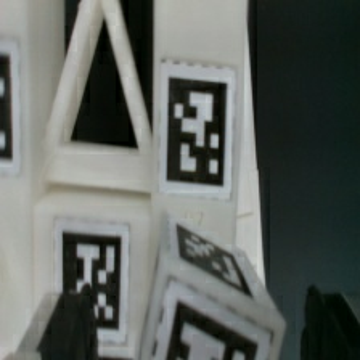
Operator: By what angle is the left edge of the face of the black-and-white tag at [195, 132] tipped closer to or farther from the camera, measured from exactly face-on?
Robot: 6° closer
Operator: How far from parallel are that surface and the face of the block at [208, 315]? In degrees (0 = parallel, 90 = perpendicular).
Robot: 2°
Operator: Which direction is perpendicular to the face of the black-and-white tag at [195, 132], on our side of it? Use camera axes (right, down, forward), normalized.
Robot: x=0.04, y=0.17, z=-0.98
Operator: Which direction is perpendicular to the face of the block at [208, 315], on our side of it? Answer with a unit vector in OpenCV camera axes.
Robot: x=0.07, y=0.15, z=-0.99
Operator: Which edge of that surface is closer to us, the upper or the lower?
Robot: Upper
